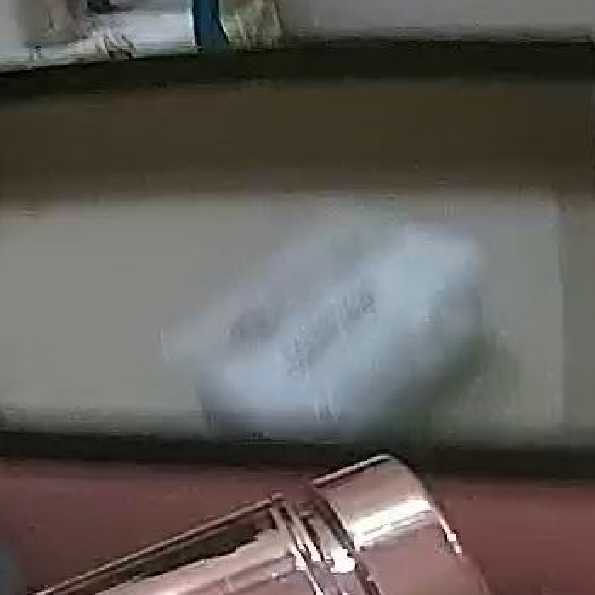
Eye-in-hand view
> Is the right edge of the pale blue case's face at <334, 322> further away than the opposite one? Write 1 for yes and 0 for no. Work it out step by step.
Normal (right, down, forward): x=-0.14, y=-0.83, z=-0.54
Result: 0
